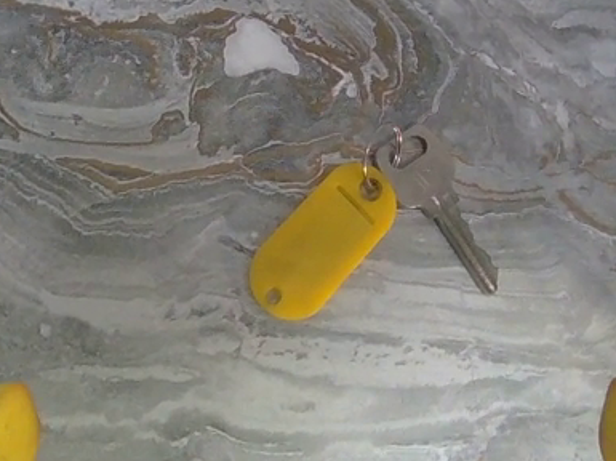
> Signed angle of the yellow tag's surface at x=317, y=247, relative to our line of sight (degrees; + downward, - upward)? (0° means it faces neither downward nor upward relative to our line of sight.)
-8
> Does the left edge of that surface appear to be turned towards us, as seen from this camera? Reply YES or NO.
YES
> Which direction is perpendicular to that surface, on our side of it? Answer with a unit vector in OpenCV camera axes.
x=0.35, y=-0.15, z=-0.93
